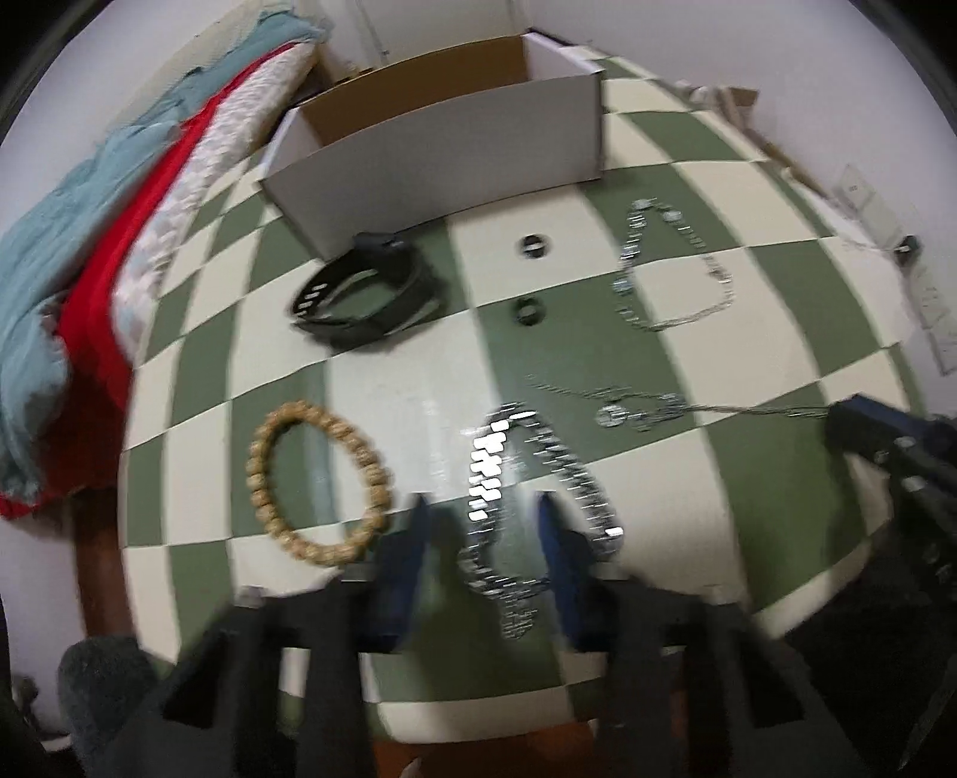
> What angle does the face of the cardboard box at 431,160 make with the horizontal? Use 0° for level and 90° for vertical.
90°
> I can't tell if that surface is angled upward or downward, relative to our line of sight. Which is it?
Downward
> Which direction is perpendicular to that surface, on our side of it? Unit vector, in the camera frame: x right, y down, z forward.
(0.21, 0.89, -0.41)
